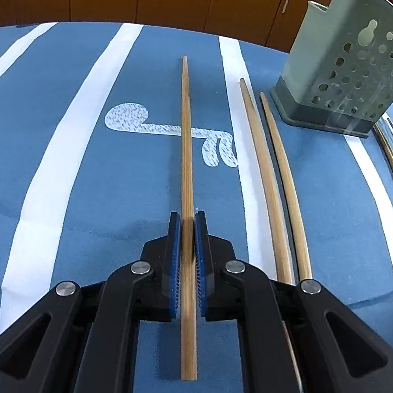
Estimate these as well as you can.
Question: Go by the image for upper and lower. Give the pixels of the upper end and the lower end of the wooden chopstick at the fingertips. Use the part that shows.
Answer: 184,56 and 189,380

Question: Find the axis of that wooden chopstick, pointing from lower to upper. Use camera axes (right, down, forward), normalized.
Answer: x=-0.04, y=-0.87, z=0.50

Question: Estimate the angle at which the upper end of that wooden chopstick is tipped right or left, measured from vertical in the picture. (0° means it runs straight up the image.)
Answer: 1 deg left

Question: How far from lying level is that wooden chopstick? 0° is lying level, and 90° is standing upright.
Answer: 0 deg

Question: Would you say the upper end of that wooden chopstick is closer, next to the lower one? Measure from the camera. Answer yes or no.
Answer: no

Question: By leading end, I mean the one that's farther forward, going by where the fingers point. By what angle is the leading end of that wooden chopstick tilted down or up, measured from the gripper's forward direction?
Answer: 36 deg up

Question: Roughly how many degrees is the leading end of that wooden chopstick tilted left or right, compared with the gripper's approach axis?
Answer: 1 deg left

